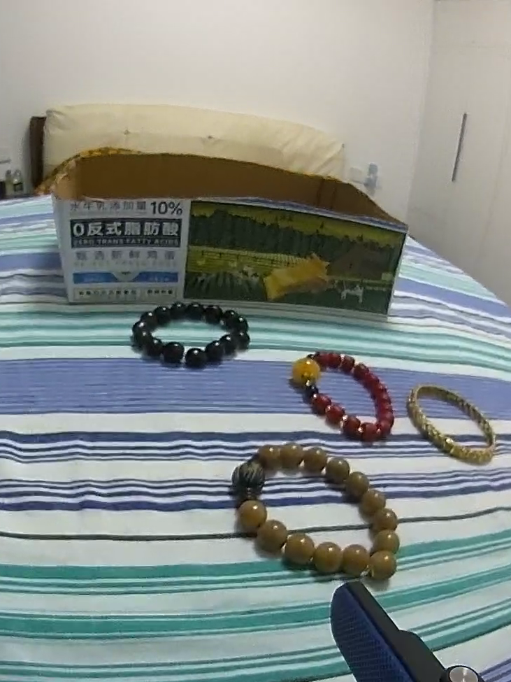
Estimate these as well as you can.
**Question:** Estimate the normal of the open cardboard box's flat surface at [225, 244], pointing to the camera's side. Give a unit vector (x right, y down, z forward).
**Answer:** [0.26, 0.51, -0.82]

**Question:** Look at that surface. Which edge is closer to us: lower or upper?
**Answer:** The upper edge.

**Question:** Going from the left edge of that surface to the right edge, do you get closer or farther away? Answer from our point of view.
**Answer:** Farther away.

